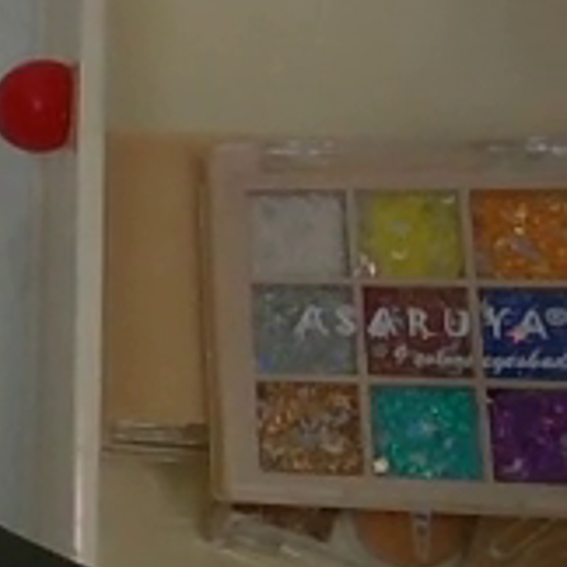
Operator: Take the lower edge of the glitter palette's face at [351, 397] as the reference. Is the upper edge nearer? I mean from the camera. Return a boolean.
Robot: False
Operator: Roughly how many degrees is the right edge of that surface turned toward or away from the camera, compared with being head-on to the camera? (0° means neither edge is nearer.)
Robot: 15 deg away.
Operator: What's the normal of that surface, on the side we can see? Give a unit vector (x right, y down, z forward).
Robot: [0.23, -0.23, -0.95]
